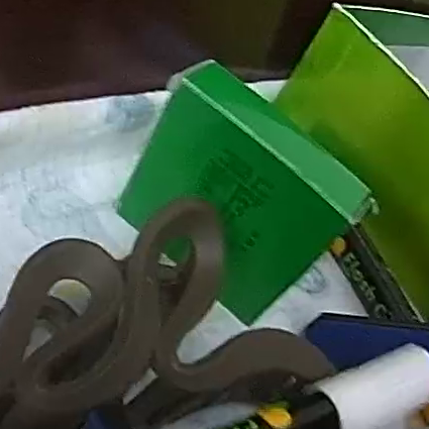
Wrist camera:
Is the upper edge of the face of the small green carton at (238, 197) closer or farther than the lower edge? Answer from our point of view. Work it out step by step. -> Normal (right, down, forward): [-0.43, 0.45, -0.78]
Result: Closer.
